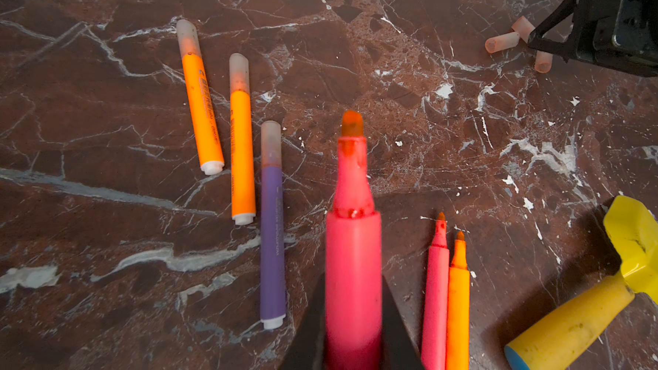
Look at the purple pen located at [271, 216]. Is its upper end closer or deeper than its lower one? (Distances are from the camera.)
deeper
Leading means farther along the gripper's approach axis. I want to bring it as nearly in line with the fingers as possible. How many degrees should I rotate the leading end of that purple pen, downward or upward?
turn it downward by 43°
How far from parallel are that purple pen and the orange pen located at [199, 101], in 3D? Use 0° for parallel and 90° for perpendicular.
14°
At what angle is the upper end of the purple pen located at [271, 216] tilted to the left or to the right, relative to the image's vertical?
to the left by 1°
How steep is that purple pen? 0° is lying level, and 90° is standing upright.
0°
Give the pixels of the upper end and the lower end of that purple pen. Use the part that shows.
[269, 121] and [274, 328]
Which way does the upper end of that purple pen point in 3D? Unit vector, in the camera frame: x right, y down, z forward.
x=-0.11, y=-0.97, z=0.23
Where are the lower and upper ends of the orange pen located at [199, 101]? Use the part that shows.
[214, 174] and [183, 19]
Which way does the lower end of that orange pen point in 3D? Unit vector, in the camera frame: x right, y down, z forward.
x=0.34, y=0.92, z=-0.20
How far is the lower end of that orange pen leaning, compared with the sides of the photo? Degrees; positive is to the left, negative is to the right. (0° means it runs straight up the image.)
-11
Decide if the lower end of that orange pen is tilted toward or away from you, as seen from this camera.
toward me
